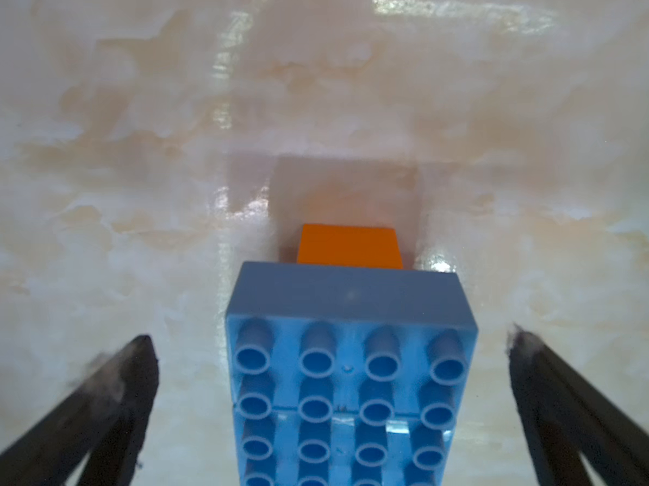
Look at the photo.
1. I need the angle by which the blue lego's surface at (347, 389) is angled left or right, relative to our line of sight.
right by 3°
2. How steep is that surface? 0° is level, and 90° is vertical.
4°
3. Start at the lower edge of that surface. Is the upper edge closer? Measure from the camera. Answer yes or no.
yes
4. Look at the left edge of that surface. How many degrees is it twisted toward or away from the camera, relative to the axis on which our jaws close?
0°
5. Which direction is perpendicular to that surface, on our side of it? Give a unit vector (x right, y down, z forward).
x=-0.01, y=0.52, z=-0.86
